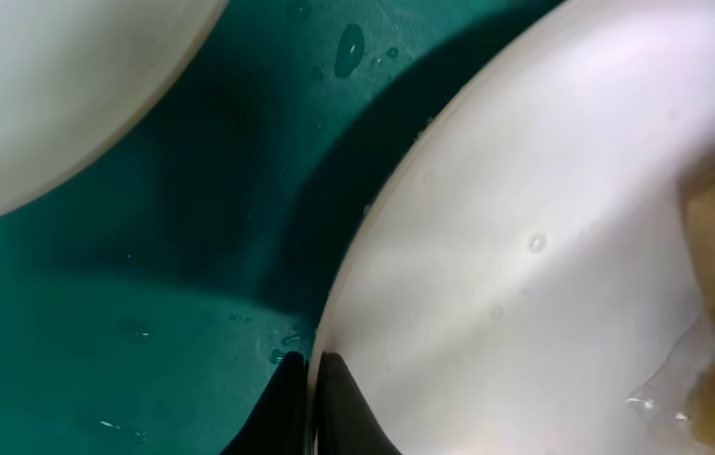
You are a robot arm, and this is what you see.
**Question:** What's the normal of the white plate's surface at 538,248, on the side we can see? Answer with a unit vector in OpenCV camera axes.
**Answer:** x=0.27, y=0.30, z=-0.91

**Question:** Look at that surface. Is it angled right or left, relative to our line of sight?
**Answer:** Right.

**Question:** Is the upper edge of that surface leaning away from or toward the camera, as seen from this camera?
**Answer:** Toward.

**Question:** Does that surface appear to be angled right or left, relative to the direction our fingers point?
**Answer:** Right.

